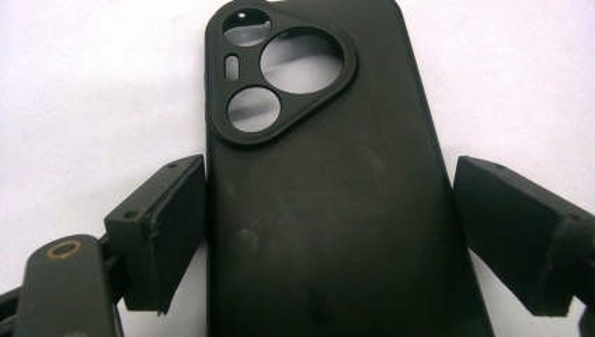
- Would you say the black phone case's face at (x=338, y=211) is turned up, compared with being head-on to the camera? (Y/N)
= Y
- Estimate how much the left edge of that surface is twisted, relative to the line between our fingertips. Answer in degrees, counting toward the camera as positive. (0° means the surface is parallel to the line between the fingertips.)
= -1
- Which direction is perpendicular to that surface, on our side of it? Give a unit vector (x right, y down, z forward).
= x=-0.01, y=-0.28, z=-0.96
